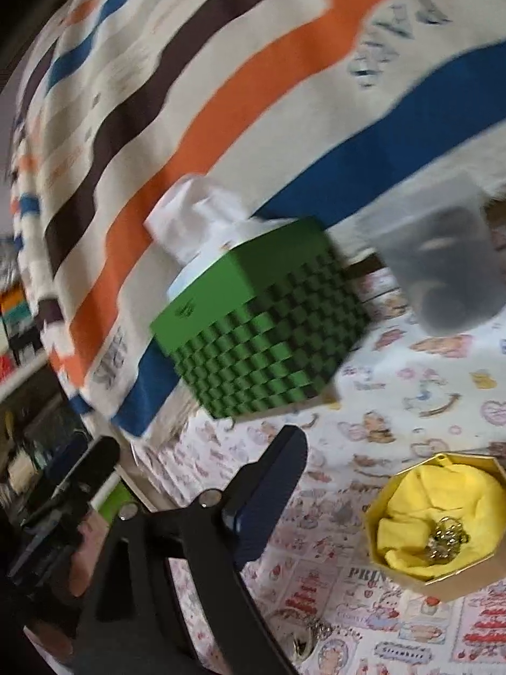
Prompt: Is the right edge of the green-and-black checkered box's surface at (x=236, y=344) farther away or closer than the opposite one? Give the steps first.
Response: Normal (right, down, forward): [-0.57, 0.50, -0.65]
Result: closer

